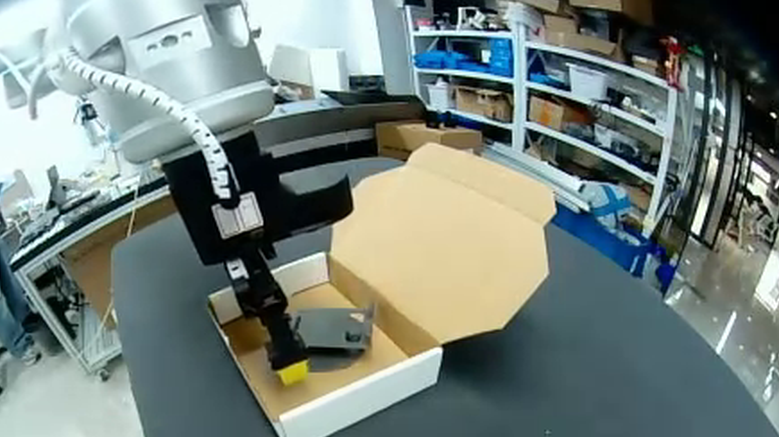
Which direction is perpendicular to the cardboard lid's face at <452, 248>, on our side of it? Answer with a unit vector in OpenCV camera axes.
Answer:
(-0.49, -0.58, -0.65)
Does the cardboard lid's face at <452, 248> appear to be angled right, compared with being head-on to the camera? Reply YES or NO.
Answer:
NO
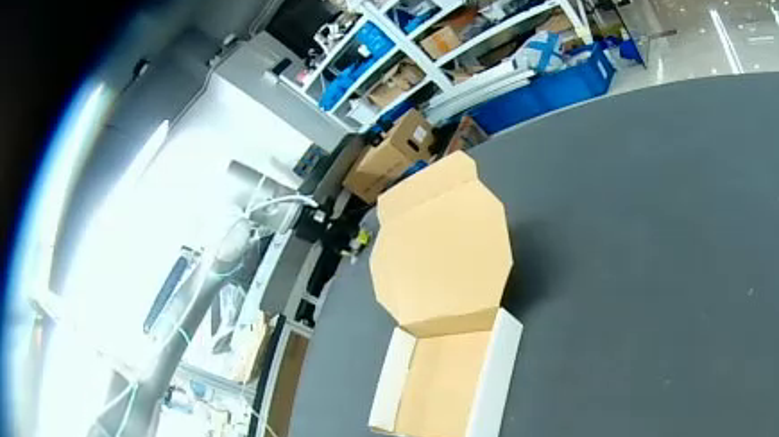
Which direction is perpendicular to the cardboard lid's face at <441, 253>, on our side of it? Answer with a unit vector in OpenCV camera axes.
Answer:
(-0.82, 0.02, -0.57)
